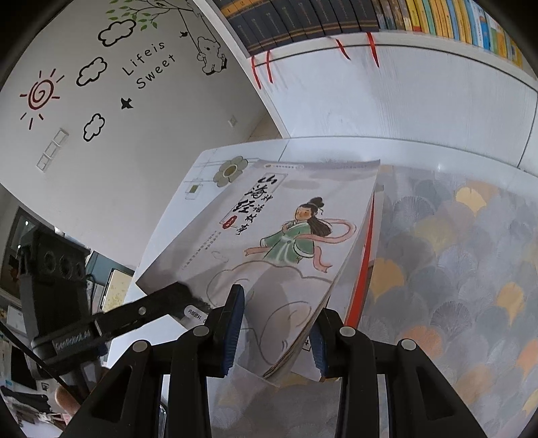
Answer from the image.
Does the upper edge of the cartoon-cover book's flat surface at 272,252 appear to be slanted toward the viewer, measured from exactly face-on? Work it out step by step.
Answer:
Normal (right, down, forward): [-0.30, -0.75, -0.58]
Result: no
